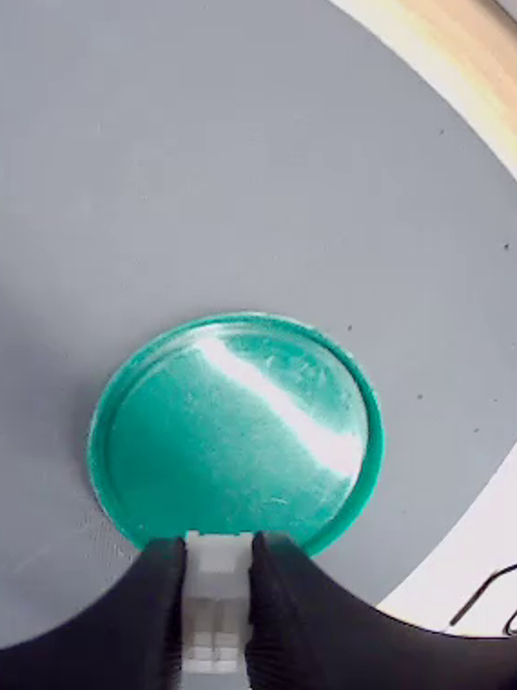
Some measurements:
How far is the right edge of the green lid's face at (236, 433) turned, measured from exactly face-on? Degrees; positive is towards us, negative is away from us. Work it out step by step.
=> Normal (right, down, forward): x=0.17, y=0.04, z=-0.98
Result: -8
